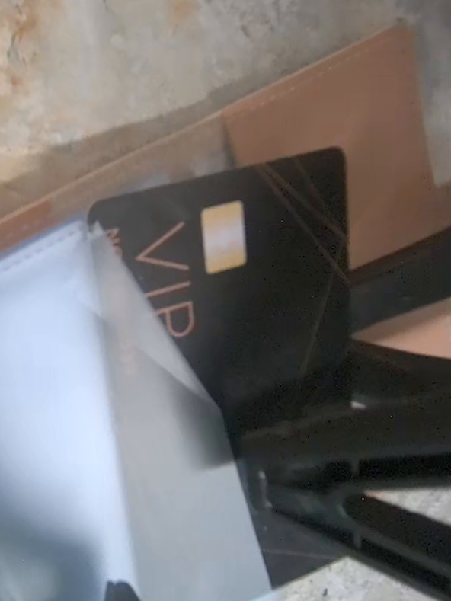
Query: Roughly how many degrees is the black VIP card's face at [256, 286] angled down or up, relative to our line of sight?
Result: Down by 4 degrees
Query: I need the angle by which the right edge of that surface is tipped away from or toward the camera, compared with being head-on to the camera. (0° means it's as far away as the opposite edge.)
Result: Away from the camera by 41 degrees
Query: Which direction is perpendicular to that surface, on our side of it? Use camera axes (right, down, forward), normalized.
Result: x=0.61, y=0.08, z=-0.79
